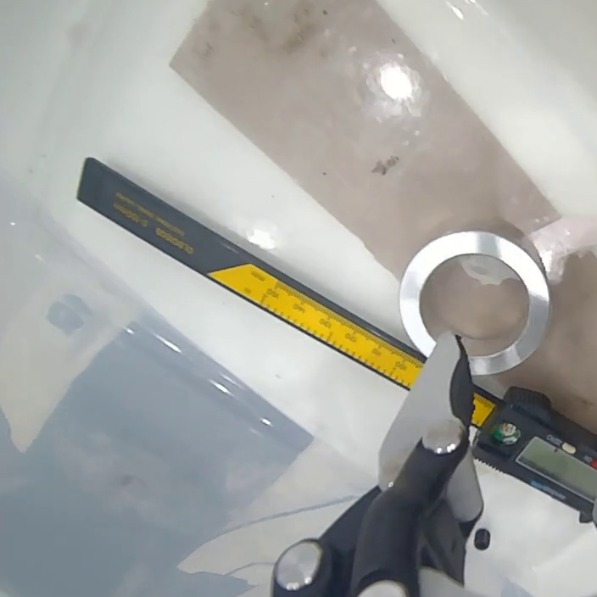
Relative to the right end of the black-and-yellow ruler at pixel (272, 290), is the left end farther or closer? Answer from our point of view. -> farther
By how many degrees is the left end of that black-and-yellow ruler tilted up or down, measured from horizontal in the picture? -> 31° up
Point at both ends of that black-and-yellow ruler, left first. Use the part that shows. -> (77, 170) and (418, 376)
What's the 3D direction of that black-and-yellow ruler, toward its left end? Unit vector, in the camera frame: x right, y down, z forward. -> [-0.81, -0.53, 0.26]
